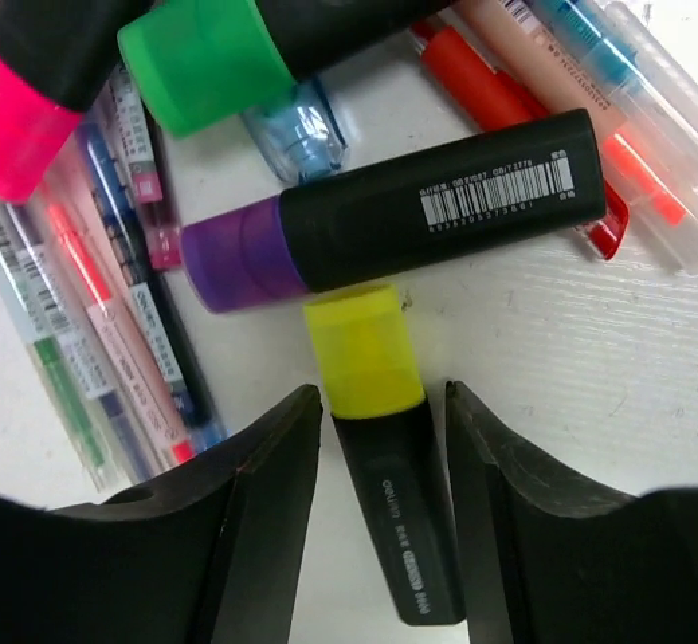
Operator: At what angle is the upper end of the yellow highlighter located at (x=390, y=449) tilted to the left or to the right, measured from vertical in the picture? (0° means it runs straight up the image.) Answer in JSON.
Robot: {"direction": "left", "degrees": 14}
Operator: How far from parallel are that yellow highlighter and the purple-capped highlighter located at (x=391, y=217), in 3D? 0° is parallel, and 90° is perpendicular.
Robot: 85 deg.
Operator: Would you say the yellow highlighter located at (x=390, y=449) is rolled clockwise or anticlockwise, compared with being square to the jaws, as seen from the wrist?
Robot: Anticlockwise.
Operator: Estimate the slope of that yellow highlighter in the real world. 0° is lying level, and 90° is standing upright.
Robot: 1 deg.
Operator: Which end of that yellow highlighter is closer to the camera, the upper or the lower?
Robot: The upper end.
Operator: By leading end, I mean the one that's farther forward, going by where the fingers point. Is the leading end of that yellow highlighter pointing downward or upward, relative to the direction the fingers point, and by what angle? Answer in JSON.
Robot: {"direction": "up", "degrees": 54}
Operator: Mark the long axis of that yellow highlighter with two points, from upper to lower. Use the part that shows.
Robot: (x=351, y=290) and (x=434, y=629)
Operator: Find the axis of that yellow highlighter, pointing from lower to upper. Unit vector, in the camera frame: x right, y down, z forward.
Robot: (-0.23, -0.95, -0.22)
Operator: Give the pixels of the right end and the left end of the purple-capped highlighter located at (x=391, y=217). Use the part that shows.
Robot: (x=598, y=155) and (x=189, y=278)
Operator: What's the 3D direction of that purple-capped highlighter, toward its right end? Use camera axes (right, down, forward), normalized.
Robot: (0.91, -0.24, -0.33)
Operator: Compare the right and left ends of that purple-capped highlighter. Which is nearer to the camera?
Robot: The right end.
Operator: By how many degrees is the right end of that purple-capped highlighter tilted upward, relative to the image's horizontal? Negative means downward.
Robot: 17
